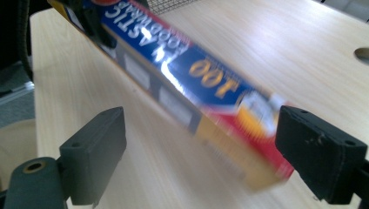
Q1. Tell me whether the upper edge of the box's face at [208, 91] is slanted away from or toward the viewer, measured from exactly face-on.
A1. away

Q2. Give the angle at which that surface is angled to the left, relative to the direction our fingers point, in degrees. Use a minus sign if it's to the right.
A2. 1

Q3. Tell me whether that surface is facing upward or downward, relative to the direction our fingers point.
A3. up

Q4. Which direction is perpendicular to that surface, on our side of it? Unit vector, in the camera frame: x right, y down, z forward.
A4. [-0.01, -0.39, -0.92]

